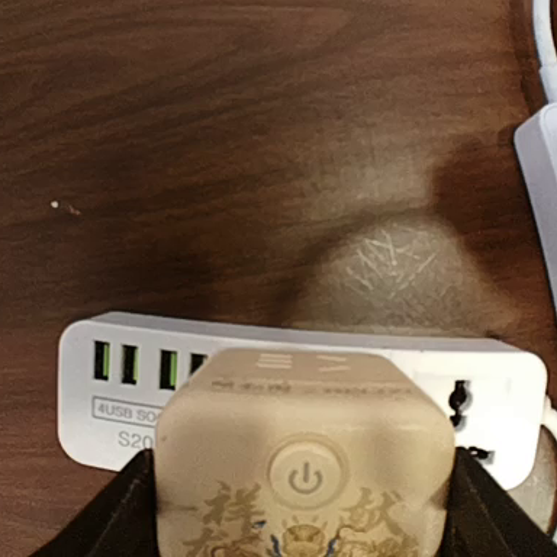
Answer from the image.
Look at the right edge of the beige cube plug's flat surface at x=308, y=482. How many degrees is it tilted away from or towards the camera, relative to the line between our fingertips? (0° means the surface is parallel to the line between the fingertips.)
away by 1°
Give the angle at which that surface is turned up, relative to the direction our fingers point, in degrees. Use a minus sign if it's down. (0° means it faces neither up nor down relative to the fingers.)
32
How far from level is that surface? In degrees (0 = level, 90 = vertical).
2°
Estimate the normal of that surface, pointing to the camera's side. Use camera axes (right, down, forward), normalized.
x=-0.02, y=-0.01, z=-1.00
